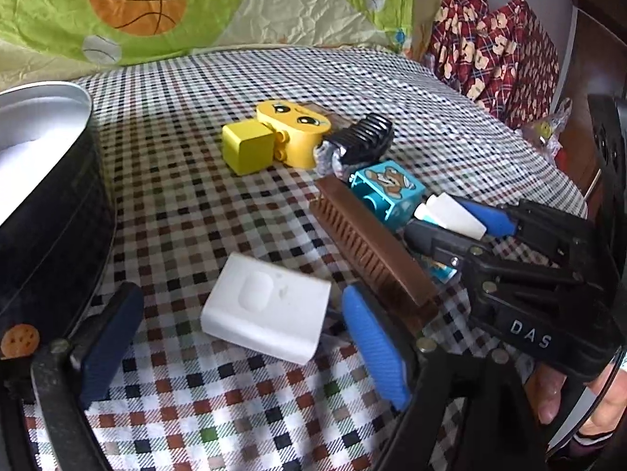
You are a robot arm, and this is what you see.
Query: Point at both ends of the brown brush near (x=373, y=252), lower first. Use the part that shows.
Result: (x=428, y=324) and (x=314, y=182)
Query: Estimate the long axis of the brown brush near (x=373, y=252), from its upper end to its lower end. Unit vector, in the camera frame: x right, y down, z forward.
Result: x=0.51, y=0.70, z=-0.50
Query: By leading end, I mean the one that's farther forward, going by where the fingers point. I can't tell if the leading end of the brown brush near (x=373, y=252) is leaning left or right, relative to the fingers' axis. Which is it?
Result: left
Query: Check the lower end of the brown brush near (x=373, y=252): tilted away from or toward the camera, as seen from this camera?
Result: toward
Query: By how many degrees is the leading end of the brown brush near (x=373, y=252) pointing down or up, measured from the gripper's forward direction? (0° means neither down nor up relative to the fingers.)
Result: up by 28°
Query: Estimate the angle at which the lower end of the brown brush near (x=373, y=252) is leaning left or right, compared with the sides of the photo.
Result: right by 39°
